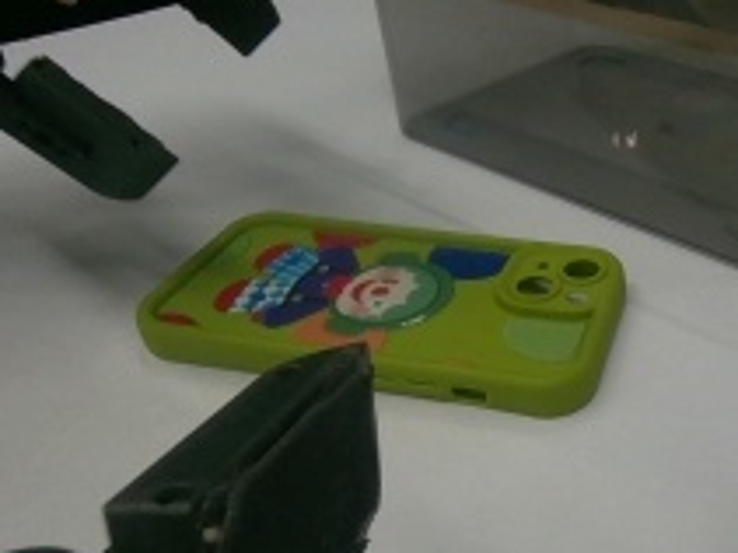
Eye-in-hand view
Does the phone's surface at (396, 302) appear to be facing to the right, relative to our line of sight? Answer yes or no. No
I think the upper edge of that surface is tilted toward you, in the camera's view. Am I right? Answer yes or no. No
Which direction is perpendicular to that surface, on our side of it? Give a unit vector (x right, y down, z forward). (-0.20, -0.81, -0.55)
